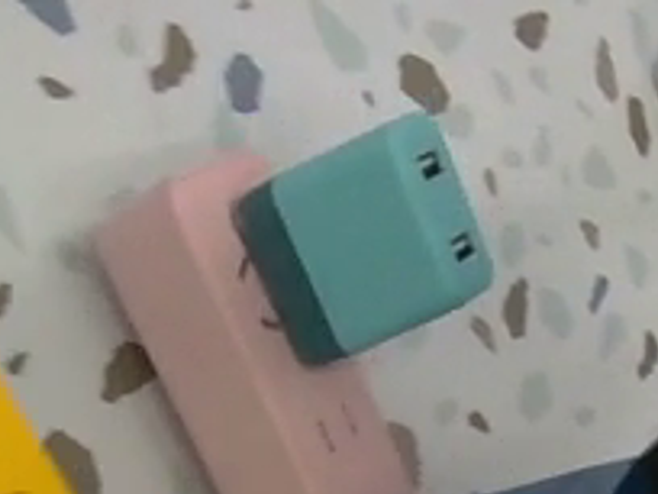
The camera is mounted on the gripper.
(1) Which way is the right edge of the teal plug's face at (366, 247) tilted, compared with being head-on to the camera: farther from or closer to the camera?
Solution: closer
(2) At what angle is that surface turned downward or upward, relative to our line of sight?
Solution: 6° down
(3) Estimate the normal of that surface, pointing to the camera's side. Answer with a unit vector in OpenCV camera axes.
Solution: (-0.31, 0.11, -0.94)
